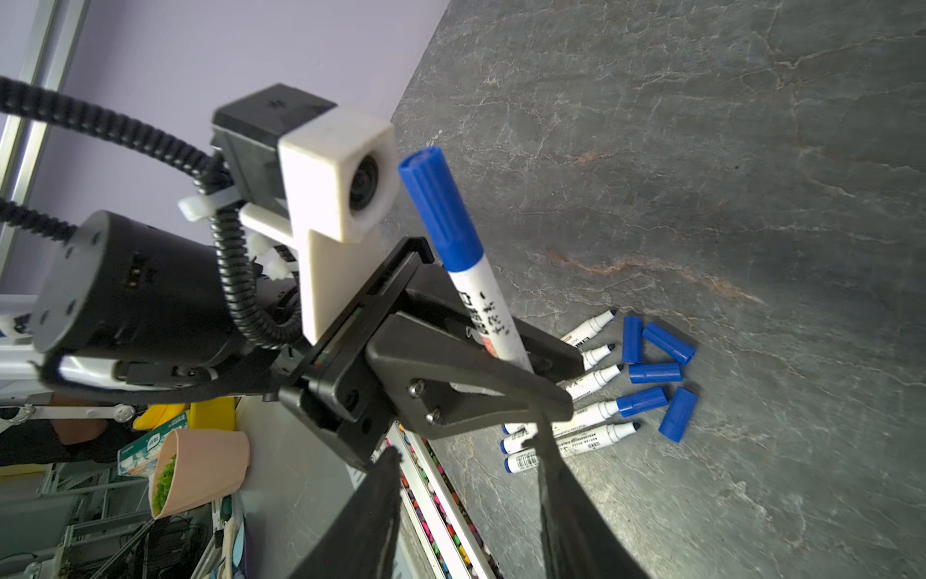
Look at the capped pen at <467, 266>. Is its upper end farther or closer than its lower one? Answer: Closer
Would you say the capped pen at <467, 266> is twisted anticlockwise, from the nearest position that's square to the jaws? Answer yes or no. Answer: Yes
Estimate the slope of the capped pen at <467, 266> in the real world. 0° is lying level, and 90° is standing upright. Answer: 52 degrees
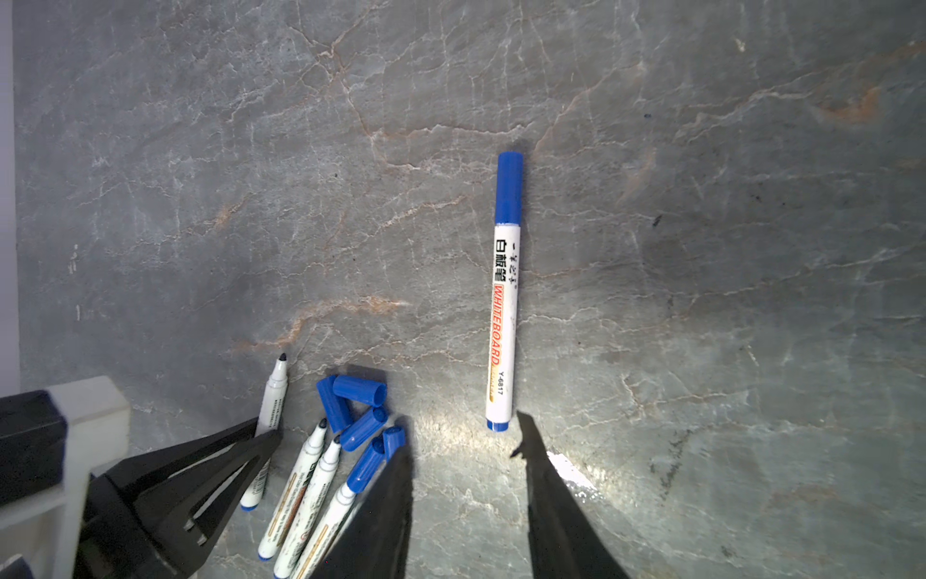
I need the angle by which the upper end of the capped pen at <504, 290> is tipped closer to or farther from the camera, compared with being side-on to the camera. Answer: Closer by 5 degrees
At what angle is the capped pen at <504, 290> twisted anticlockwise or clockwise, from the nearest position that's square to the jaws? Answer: Clockwise by 3 degrees
